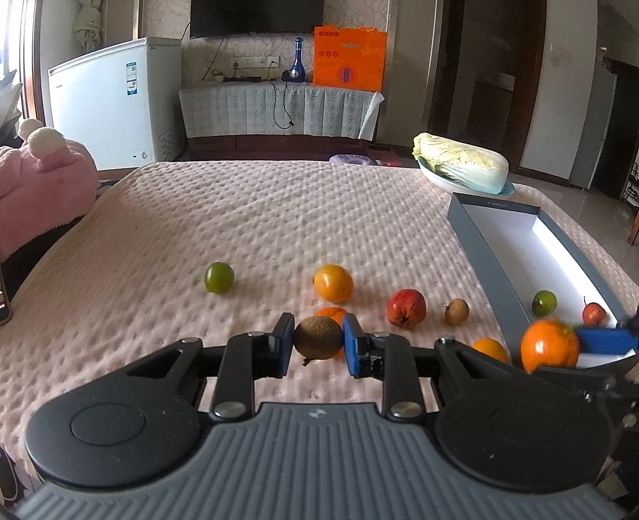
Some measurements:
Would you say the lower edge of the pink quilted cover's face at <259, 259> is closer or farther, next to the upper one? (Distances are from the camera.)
Closer.

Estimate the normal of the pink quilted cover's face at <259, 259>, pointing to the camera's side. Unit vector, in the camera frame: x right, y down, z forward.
x=0.07, y=-0.79, z=-0.61

